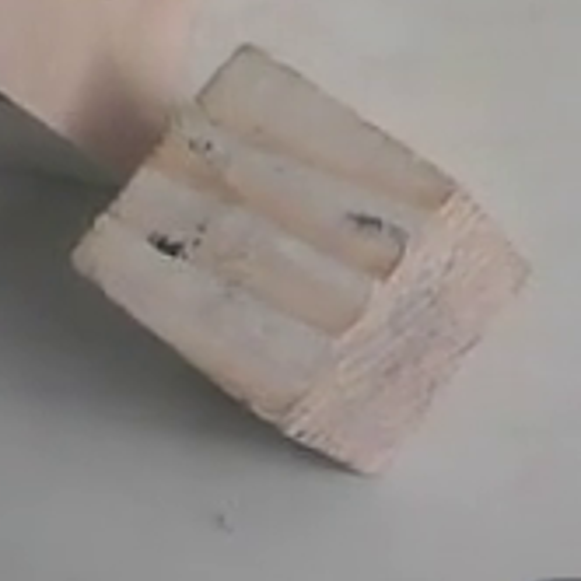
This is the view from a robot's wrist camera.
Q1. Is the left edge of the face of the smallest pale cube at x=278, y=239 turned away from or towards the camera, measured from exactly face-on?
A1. away

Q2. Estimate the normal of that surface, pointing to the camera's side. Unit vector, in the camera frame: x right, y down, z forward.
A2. (-0.39, -0.27, -0.88)

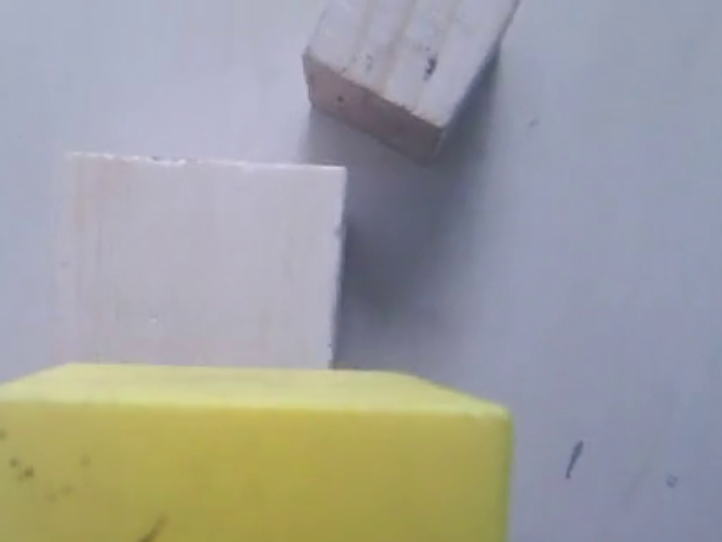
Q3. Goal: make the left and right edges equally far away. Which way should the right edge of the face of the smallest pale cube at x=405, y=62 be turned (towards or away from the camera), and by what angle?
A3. turn it 4° towards the camera

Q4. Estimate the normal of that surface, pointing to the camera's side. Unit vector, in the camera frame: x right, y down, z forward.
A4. (0.03, -0.07, -1.00)

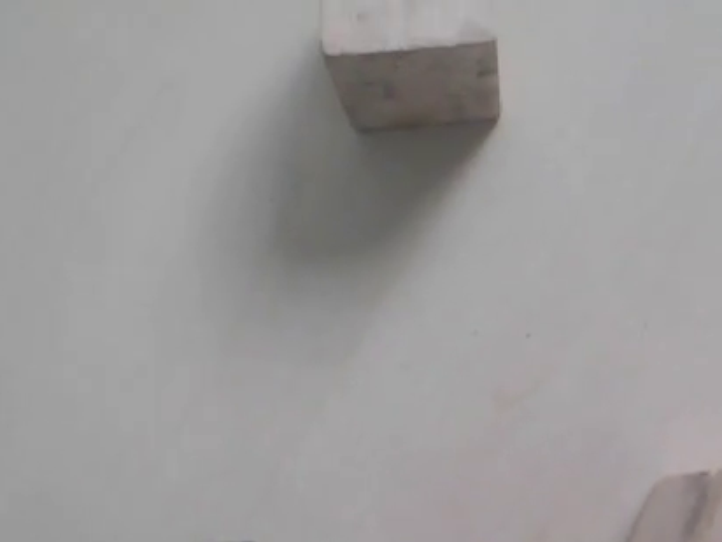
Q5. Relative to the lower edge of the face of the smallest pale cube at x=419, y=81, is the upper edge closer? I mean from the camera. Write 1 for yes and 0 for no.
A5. 1

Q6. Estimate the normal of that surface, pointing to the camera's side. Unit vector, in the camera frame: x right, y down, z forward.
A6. (0.02, 0.96, -0.29)

